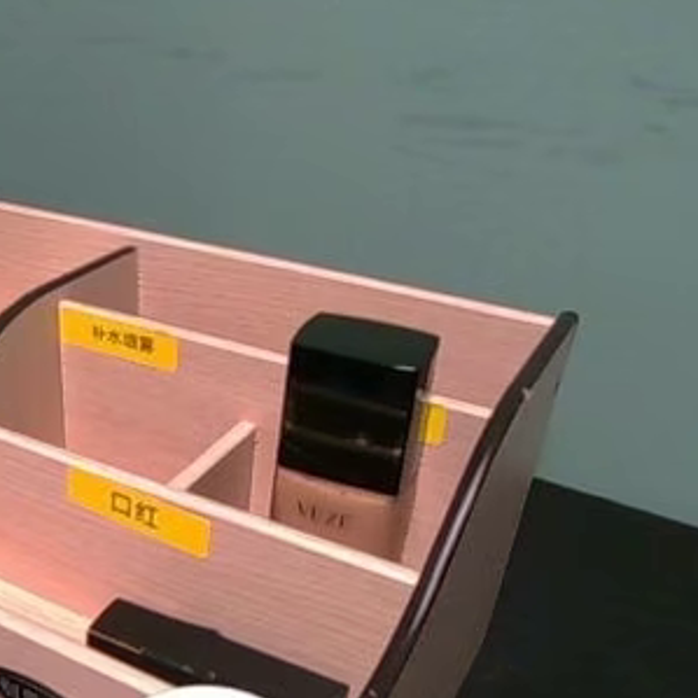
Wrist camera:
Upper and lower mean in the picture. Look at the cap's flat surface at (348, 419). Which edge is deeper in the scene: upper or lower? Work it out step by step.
Normal (right, down, forward): [-0.26, 0.32, -0.91]
Result: Lower

